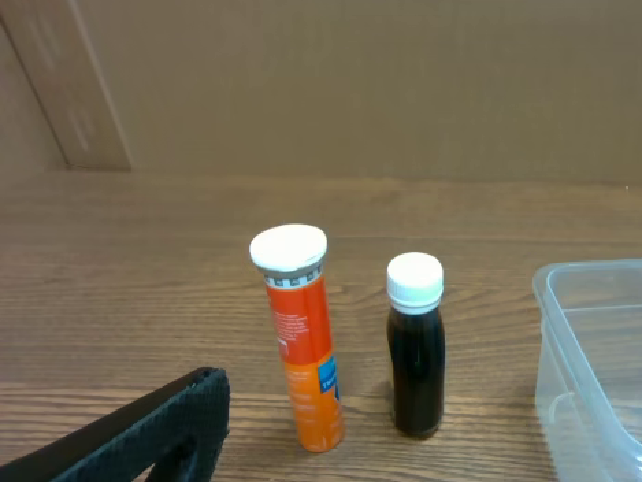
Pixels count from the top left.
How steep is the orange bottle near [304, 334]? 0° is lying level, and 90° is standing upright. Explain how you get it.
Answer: Ends: upper [288, 224]; lower [322, 451]
Axis, lower to upper (right, down, forward): [-0.09, -0.85, -0.51]
Up: [-0.11, -0.86, -0.50]
Result: 88 deg.
